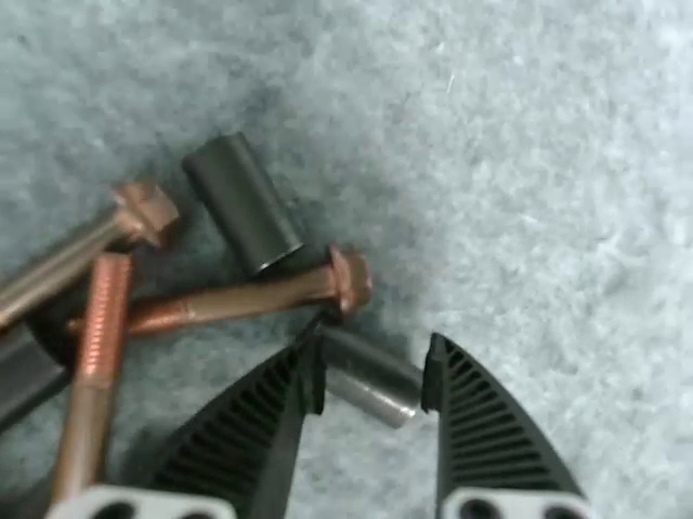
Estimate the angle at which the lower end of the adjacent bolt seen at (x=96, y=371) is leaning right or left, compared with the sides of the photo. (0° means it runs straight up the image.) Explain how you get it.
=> Ends: lower (x=74, y=501); upper (x=117, y=253)
Result: 10° left.
